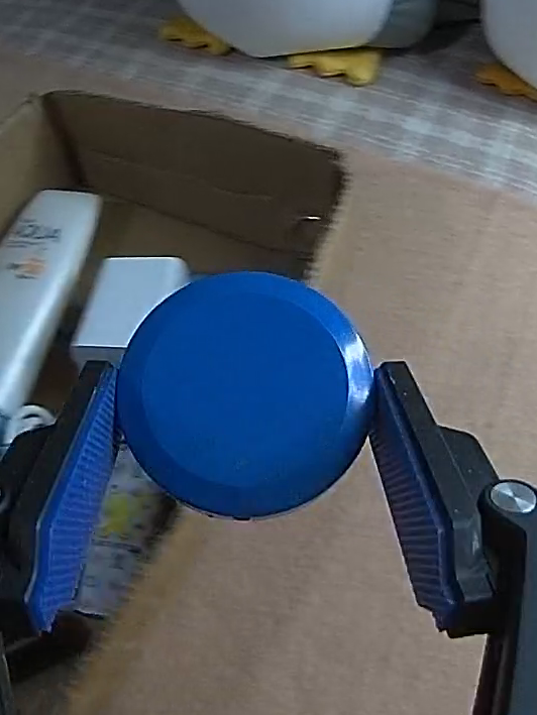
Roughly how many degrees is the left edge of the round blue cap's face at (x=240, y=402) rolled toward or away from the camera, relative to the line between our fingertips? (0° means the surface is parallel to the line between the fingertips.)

Away by 2 degrees.

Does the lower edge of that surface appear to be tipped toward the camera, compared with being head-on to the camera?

Yes.

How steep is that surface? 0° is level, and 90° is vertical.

16 degrees.

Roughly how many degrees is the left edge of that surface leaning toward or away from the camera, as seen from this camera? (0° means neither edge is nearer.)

Away by 2 degrees.

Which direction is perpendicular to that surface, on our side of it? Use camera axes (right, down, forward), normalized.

(0.00, -0.23, -0.97)

